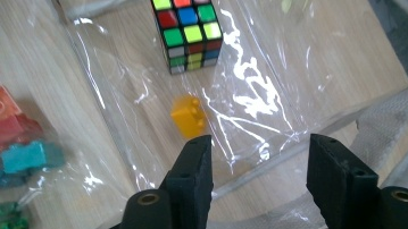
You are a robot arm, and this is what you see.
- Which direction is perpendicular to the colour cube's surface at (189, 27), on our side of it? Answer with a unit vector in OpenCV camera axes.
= x=0.07, y=-0.22, z=-0.97
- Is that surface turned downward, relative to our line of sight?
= No
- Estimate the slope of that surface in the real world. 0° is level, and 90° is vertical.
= 1 degree
